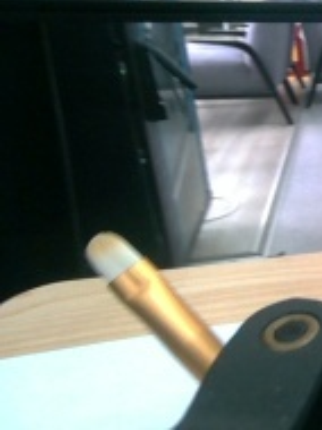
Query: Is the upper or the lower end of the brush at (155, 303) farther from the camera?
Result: Upper
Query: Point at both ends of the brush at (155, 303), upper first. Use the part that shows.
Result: (95, 236) and (213, 368)
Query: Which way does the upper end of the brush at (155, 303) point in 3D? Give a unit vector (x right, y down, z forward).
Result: x=-0.57, y=-0.74, z=0.35
